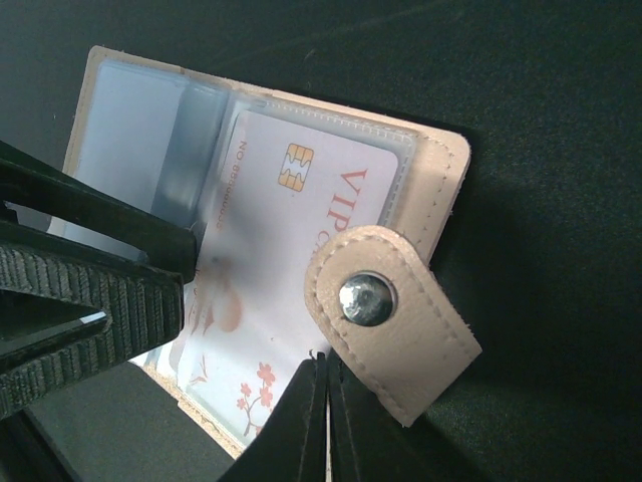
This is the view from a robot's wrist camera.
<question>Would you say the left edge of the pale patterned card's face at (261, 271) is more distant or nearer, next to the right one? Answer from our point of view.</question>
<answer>more distant</answer>
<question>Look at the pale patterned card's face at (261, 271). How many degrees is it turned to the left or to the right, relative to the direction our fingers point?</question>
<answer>to the left by 35 degrees</answer>
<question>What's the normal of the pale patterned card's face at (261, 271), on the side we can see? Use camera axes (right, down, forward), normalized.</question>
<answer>[-0.53, -0.03, -0.85]</answer>
